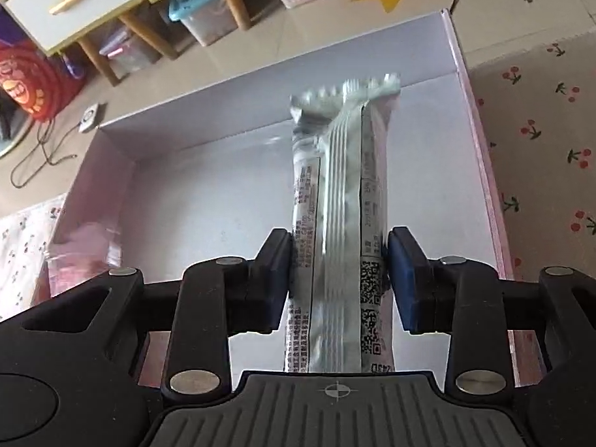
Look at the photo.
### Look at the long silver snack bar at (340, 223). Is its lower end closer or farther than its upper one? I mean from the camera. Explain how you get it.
Ends: lower (337, 374); upper (342, 71)
Axis, upper to lower (right, down, forward): (-0.05, 0.95, -0.30)
Result: Closer.

